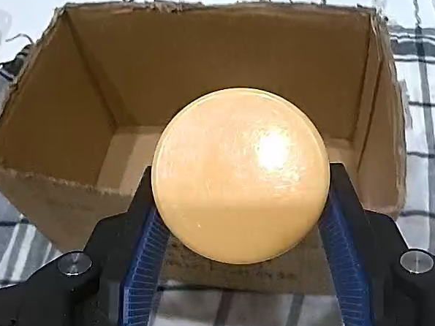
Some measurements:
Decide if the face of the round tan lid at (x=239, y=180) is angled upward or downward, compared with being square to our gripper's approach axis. Upward.
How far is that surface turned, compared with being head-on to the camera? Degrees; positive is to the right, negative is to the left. 0
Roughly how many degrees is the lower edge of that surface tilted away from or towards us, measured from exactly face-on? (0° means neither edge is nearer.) 1° towards us.
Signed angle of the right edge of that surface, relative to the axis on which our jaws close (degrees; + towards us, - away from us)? 0
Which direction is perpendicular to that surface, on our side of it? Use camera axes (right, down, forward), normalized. x=-0.06, y=-0.05, z=-1.00
